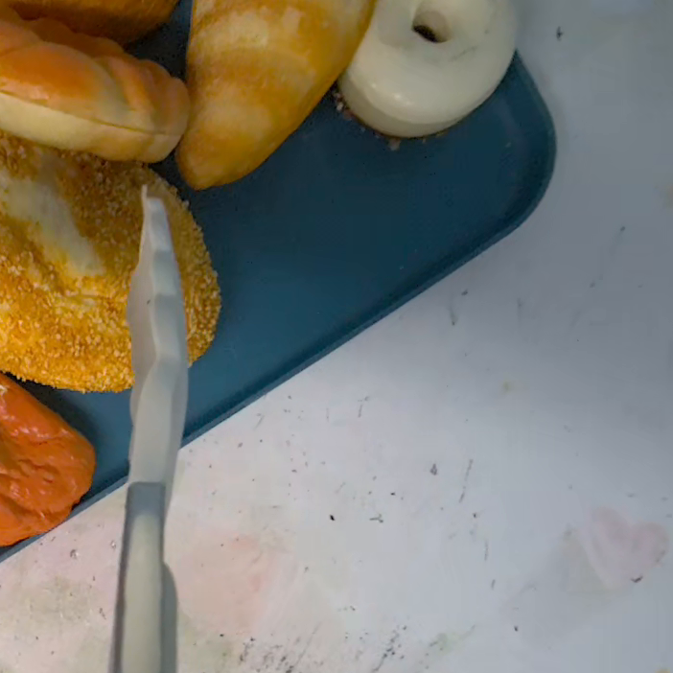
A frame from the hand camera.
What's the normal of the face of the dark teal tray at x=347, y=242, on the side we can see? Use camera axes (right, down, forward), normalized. x=0.36, y=-0.25, z=-0.90
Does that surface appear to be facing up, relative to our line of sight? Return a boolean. True
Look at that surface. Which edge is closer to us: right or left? The left edge
